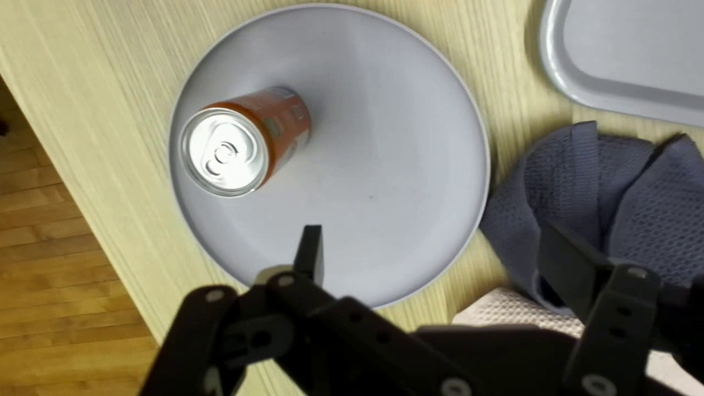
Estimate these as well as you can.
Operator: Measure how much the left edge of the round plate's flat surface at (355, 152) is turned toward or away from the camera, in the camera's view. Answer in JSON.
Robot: {"direction": "away", "degrees": 7}
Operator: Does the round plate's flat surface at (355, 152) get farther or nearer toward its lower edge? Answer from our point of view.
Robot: farther
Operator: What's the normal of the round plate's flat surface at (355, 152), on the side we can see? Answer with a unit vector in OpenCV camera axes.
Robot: x=-0.12, y=0.38, z=-0.92
